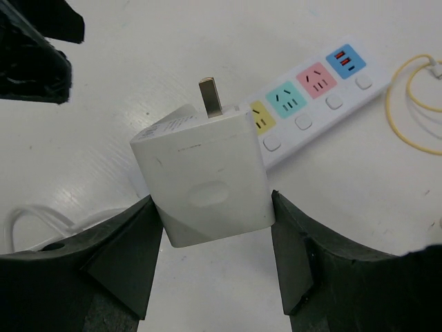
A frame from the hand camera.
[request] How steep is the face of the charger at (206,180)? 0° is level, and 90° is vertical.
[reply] 33 deg
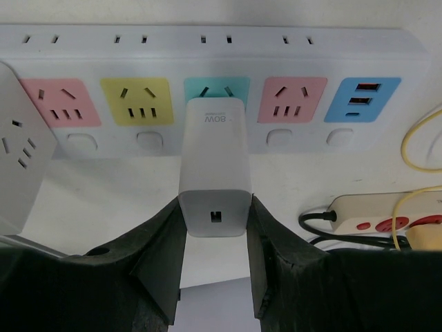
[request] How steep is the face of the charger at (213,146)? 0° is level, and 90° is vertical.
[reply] 89 deg
